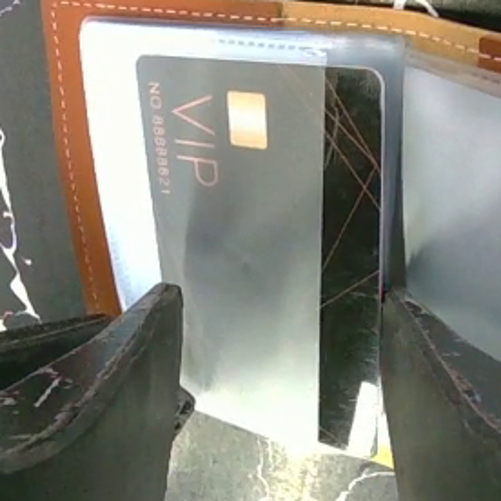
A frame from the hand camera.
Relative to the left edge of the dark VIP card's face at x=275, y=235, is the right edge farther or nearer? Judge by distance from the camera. Nearer
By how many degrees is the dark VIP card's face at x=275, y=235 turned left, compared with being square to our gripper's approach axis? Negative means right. 29
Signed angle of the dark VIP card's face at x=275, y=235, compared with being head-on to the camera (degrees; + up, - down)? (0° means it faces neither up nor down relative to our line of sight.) -28
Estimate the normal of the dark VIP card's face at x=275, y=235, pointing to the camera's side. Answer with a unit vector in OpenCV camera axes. x=-0.49, y=0.43, z=-0.76
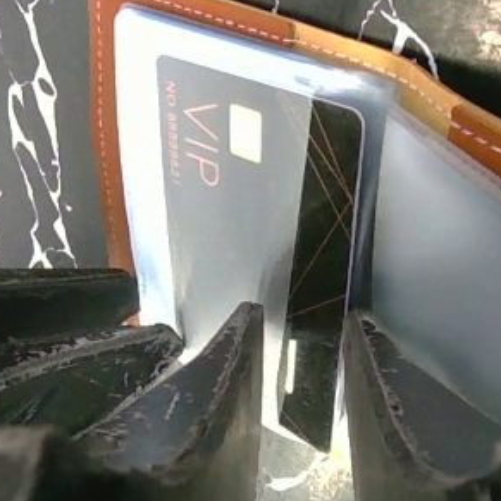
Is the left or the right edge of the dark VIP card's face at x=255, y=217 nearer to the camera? Right
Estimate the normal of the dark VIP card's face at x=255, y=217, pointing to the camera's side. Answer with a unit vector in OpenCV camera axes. x=-0.67, y=0.38, z=-0.64
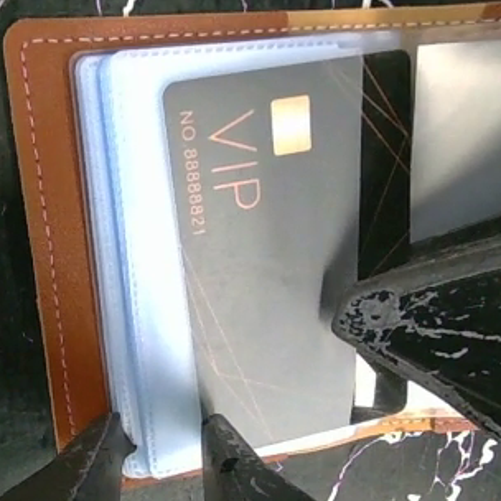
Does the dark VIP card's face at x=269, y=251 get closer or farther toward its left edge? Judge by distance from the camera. Closer
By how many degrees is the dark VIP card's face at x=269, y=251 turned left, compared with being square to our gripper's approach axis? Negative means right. -16
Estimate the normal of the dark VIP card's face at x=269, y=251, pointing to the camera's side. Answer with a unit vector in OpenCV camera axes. x=0.35, y=0.20, z=-0.91
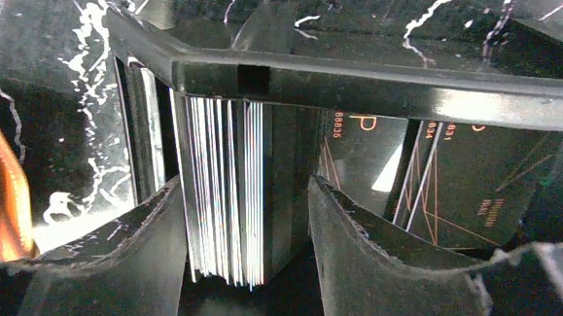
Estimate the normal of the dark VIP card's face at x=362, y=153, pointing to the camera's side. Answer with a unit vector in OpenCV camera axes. x=-0.12, y=0.58, z=-0.80
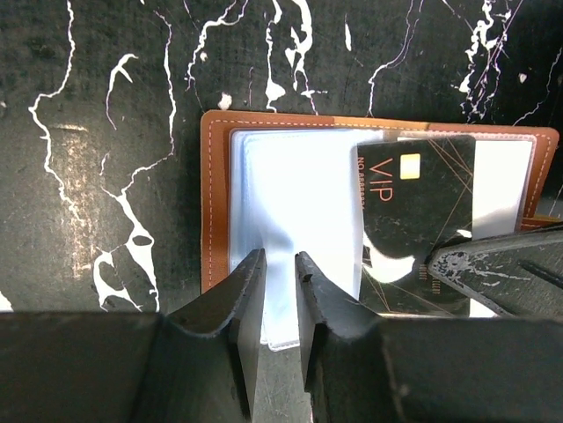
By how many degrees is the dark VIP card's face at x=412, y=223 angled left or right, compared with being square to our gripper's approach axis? Left by 2 degrees
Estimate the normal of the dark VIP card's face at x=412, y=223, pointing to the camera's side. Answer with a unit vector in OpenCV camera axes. x=-0.03, y=0.27, z=-0.96
